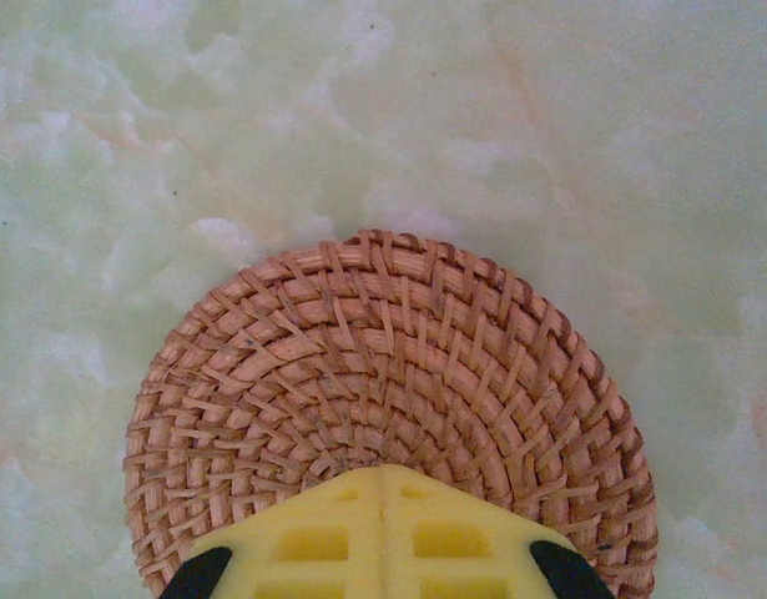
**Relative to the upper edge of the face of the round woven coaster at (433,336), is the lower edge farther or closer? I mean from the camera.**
Farther.

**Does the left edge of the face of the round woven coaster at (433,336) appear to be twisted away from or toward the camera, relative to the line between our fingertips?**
Away from the camera.

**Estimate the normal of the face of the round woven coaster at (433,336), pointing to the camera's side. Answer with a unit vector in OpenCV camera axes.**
[-0.16, 0.08, -0.98]

